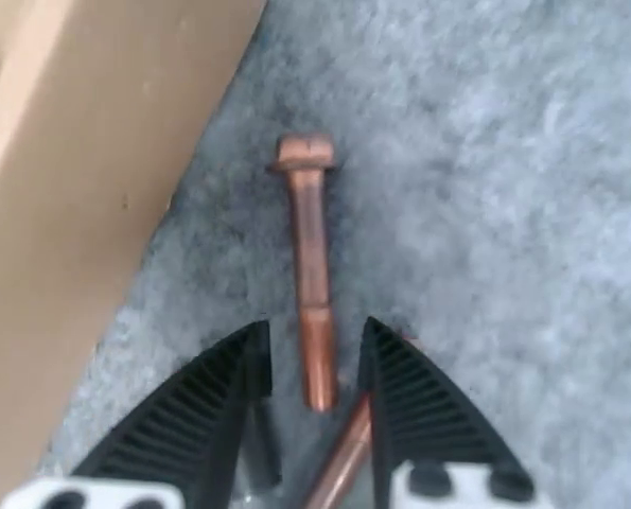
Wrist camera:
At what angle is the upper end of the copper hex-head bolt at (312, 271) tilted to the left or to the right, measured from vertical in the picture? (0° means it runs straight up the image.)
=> Left by 4 degrees.
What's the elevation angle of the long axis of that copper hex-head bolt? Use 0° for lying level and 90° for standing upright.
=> 4 degrees.
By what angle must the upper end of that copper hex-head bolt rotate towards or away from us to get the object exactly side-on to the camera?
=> Turn it away from us by 6 degrees.
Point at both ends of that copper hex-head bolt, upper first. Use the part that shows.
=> (302, 134) and (322, 411)
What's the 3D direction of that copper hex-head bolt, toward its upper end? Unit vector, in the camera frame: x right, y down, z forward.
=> [-0.07, -1.00, -0.07]
